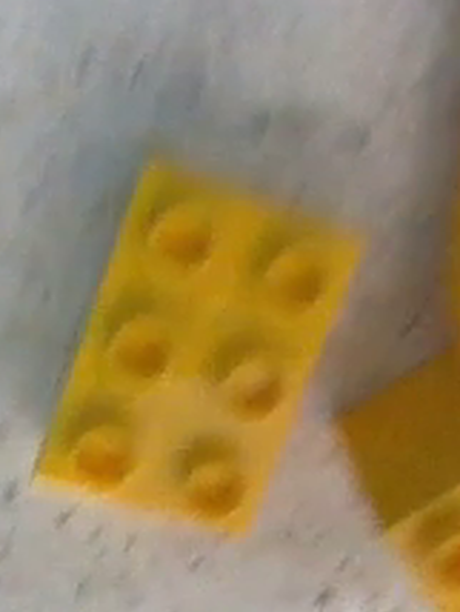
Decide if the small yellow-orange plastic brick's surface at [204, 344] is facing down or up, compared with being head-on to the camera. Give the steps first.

Normal (right, down, forward): x=0.11, y=0.24, z=-0.96
Result: Down.

